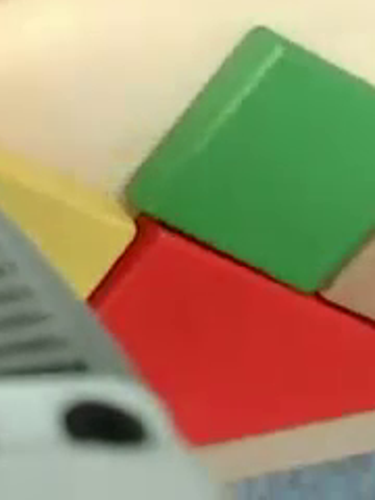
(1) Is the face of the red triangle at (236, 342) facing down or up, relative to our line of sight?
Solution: Down
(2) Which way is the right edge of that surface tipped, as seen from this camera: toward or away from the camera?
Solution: Away from the camera
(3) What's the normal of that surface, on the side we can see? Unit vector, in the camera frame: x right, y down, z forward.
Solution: (0.35, 0.59, -0.73)
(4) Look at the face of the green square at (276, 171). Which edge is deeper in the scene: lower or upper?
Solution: The lower edge
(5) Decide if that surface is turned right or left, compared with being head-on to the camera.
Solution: Right
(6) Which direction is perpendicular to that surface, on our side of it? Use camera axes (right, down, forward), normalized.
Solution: (0.34, 0.57, -0.75)
